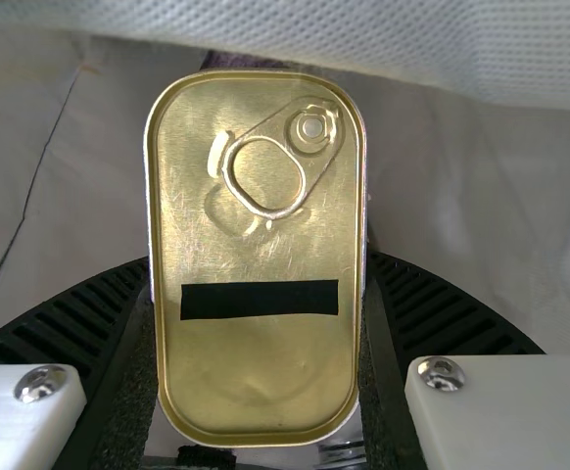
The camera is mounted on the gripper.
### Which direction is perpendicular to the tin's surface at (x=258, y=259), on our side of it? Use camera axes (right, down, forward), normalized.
x=0.04, y=0.11, z=-0.99

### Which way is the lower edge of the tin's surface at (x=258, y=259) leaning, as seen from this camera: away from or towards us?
away

